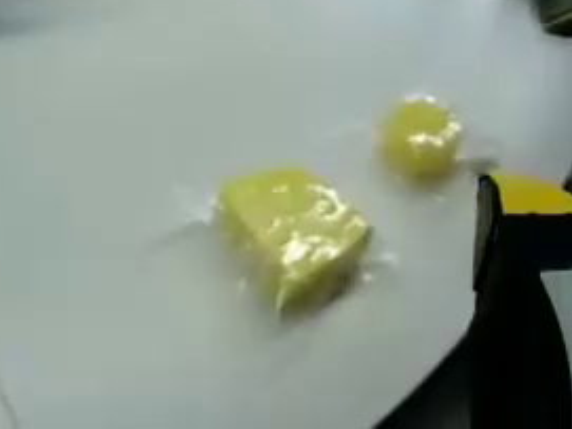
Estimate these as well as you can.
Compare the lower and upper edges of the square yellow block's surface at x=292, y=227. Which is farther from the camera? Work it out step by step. Normal (right, down, forward): [0.22, -0.62, -0.75]
Result: Upper.
